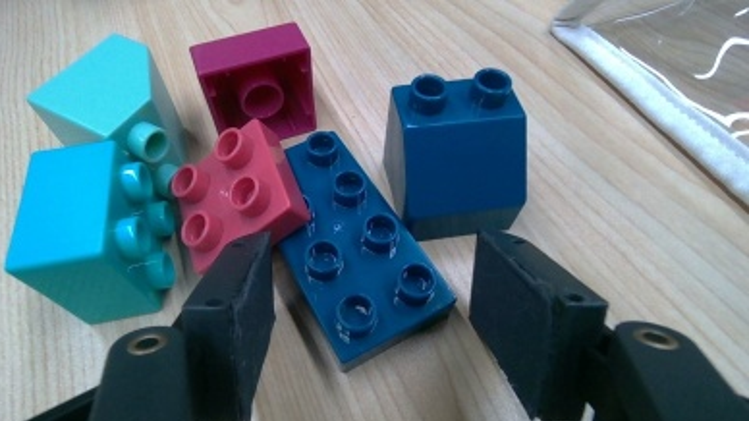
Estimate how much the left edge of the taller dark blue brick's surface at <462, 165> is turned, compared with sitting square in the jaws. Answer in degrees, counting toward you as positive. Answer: 3
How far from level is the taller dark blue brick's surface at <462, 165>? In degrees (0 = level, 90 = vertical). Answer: 47°
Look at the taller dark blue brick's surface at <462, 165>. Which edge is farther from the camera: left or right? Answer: The right edge
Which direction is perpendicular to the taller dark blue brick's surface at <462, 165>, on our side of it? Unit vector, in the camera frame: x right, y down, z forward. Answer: x=0.13, y=0.22, z=-0.97
